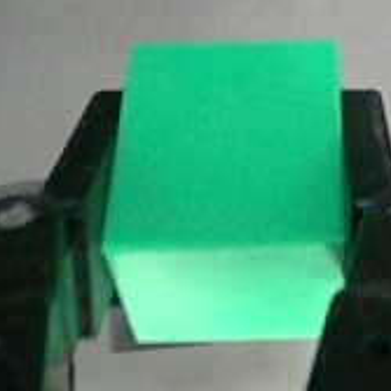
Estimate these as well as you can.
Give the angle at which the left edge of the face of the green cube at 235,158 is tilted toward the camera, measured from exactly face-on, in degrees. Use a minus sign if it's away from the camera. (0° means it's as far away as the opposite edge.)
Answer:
-3
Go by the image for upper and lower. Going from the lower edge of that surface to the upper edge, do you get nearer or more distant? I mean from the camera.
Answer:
more distant
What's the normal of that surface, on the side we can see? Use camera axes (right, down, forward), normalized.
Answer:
(-0.07, -0.48, -0.87)
